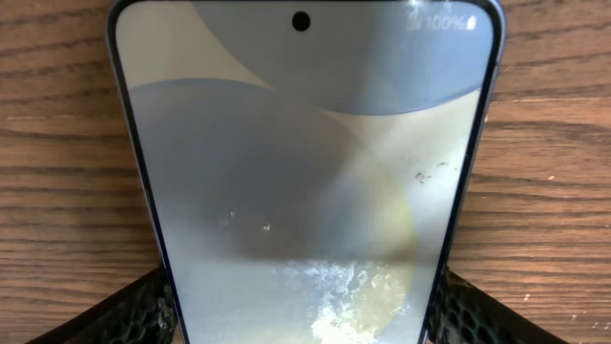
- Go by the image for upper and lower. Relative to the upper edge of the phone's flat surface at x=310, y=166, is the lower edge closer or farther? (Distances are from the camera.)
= Farther.
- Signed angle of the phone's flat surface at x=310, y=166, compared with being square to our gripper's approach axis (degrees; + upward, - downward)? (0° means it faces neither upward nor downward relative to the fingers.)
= 0
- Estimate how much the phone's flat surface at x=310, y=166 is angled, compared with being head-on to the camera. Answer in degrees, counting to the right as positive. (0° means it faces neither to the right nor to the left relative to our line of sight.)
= 0
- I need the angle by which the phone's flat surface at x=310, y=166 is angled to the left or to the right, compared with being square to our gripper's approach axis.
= 1 deg left.
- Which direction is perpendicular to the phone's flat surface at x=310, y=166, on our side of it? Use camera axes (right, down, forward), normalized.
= (-0.02, 0.44, -0.90)
